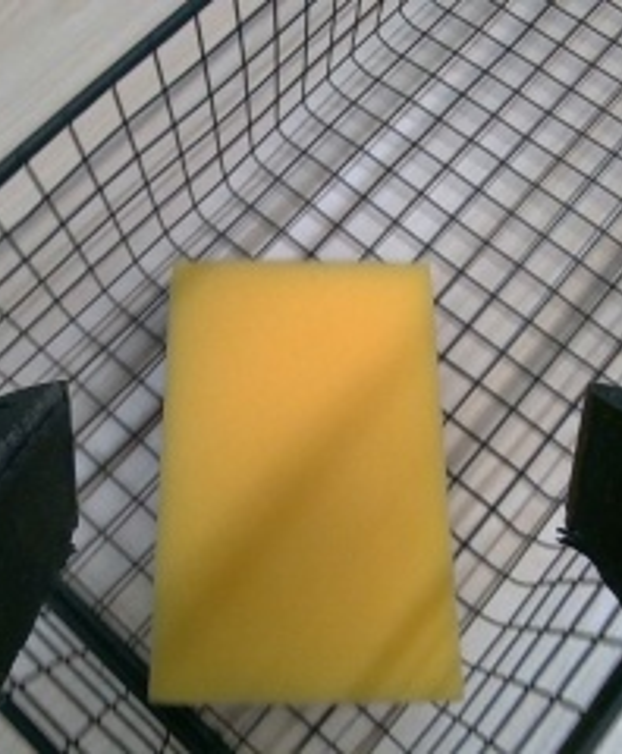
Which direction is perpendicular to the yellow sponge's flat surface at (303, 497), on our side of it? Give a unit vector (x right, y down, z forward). x=0.04, y=-0.32, z=-0.95
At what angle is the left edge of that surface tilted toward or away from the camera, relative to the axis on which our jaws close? 2° away
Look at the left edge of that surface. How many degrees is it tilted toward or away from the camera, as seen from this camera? 2° toward
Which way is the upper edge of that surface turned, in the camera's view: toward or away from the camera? Away
